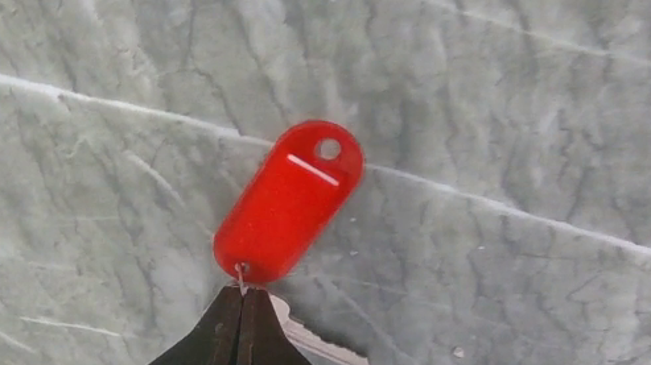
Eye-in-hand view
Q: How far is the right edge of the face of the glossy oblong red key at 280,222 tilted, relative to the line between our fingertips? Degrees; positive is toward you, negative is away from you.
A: 7
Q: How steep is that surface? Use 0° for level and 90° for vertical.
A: 2°.
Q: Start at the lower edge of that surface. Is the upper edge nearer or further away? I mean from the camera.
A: Nearer.
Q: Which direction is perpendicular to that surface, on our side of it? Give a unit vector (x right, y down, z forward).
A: x=-0.03, y=0.46, z=-0.89
